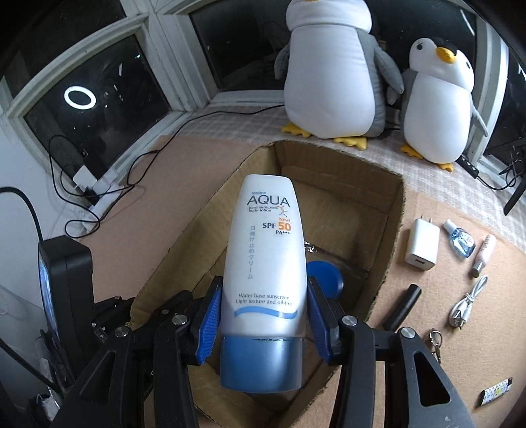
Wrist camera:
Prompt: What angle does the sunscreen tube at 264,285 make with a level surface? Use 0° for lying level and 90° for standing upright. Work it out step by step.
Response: Ends: lower 264,393; upper 264,174
Axis, upper to lower (right, down, forward): [0.00, 0.84, -0.55]
Up: [-0.21, -0.57, -0.79]
Result: 3 degrees

